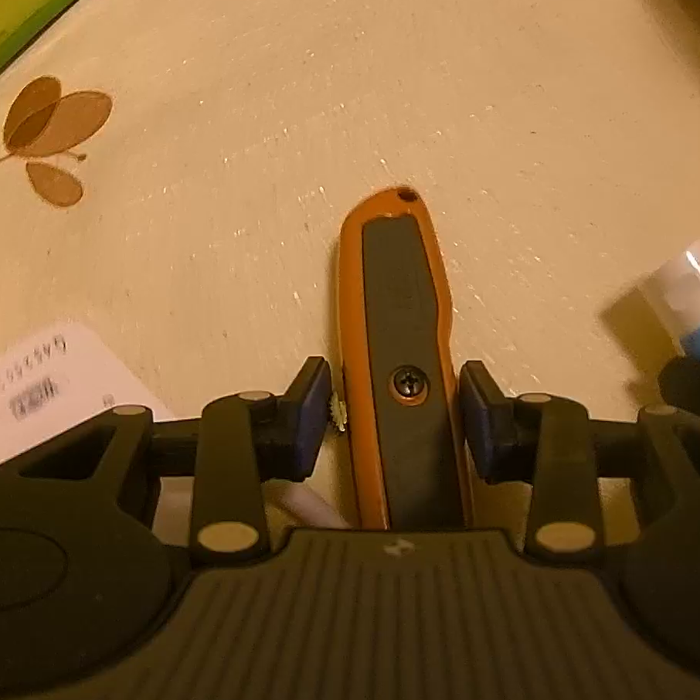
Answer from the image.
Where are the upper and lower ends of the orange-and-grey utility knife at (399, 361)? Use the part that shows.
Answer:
(380, 188) and (418, 533)
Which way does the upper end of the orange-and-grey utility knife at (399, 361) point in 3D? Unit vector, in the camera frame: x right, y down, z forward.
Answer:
x=-0.07, y=-0.93, z=0.36
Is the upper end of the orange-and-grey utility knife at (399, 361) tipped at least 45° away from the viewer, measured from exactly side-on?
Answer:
No
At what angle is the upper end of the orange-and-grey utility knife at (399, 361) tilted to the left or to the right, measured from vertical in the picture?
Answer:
6° to the left
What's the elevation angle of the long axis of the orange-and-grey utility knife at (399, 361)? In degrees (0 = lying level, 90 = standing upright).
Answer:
3°
